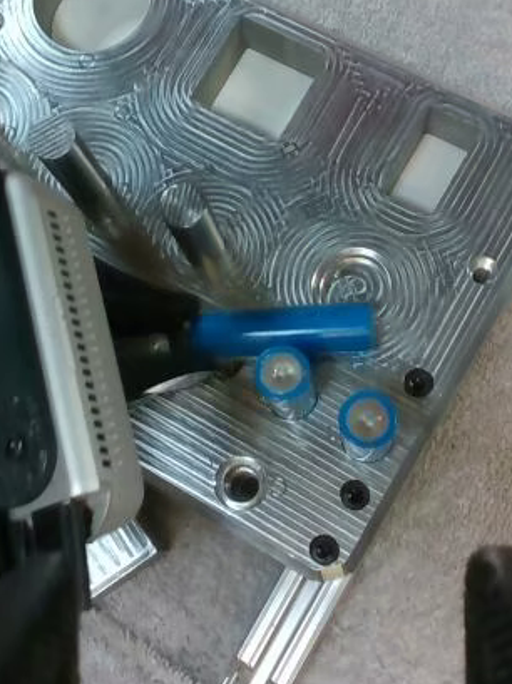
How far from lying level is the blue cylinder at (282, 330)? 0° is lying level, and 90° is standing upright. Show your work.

Ends: left (191, 336); right (374, 325)
Axis, right to left (right, down, forward): [-1.00, 0.06, 0.08]
Up: [-0.10, -0.22, -0.97]
Result: 1 degree.

